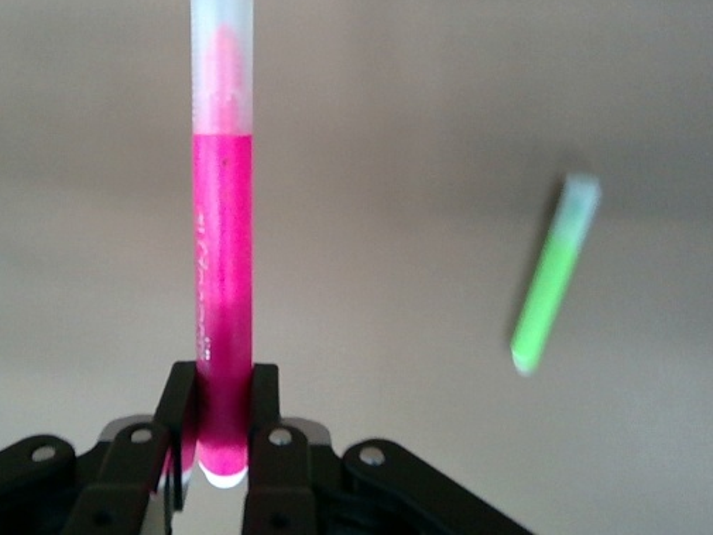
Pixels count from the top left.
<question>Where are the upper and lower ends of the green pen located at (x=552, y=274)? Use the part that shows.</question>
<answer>(x=587, y=174) and (x=518, y=372)</answer>
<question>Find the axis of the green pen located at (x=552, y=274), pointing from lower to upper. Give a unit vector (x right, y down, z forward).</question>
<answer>x=0.09, y=-0.78, z=-0.62</answer>
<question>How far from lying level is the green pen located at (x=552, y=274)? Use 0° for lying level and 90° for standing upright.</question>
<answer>1°</answer>
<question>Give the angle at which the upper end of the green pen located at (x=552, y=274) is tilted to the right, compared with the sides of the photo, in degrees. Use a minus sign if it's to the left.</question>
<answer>19</answer>
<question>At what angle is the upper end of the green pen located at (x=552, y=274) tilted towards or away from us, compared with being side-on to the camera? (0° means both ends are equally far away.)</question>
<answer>Towards by 36°</answer>
